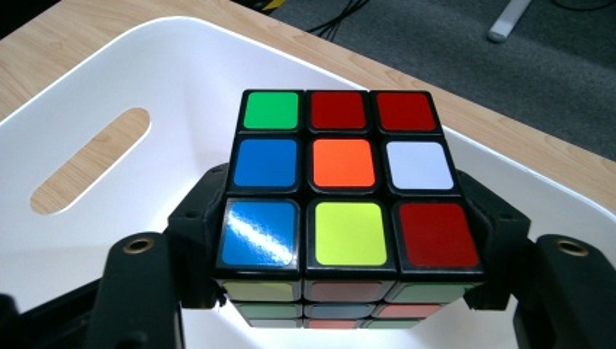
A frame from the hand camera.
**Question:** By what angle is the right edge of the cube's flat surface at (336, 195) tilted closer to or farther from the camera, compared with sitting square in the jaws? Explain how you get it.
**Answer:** Normal (right, down, forward): x=-0.01, y=-0.54, z=-0.84
Line between the fingertips: x=1.00, y=0.01, z=0.01
Result: 1 degree closer

